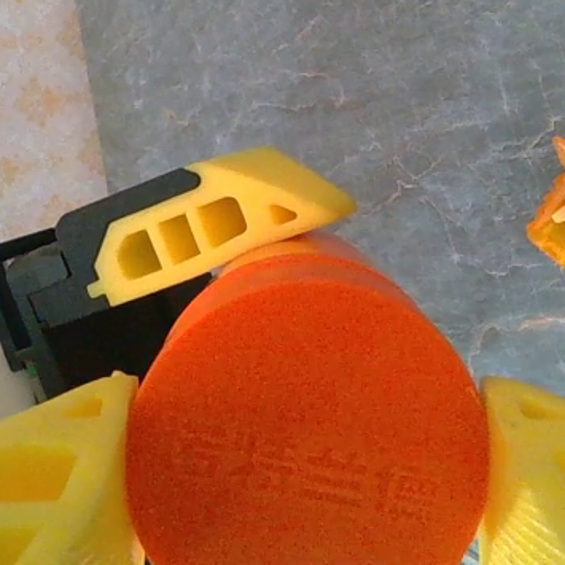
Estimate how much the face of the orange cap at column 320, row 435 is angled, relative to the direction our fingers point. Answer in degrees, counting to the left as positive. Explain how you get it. Normal (right, down, forward): [-0.01, 0.15, -0.99]
Fingers: [0.05, -0.58, 0.81]
Result: -3
